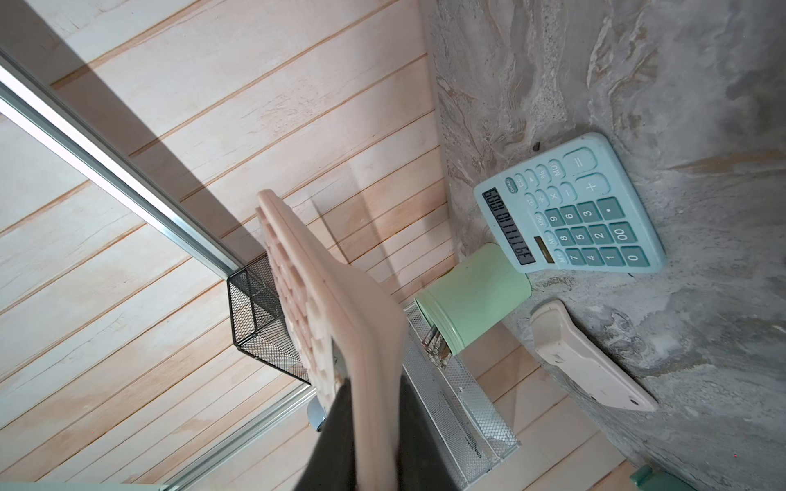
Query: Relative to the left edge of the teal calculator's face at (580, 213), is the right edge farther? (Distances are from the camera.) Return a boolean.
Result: false
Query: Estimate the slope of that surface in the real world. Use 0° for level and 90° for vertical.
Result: 9 degrees
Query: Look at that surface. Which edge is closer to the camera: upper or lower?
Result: the upper edge
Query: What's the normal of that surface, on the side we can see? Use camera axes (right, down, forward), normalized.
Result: (-0.78, 0.56, -0.29)
